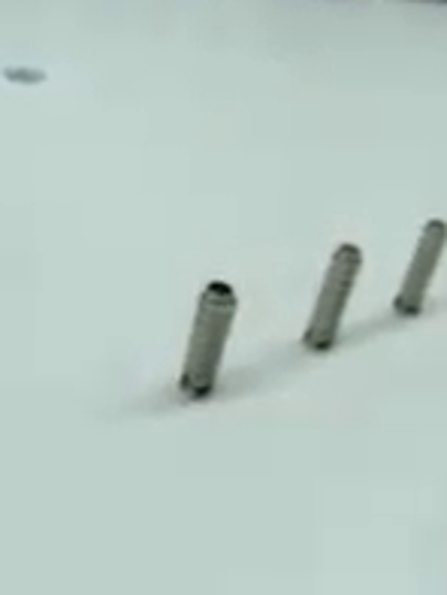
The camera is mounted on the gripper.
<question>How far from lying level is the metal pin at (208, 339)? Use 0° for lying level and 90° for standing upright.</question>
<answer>89 deg</answer>
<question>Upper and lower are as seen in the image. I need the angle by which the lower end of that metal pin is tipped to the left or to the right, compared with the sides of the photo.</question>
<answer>15 deg left</answer>
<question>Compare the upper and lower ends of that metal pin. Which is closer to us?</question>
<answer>upper</answer>
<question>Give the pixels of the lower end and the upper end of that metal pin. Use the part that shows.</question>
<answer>(192, 395) and (222, 282)</answer>
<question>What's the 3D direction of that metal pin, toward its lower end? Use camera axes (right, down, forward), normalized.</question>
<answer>(-0.20, 0.78, 0.59)</answer>
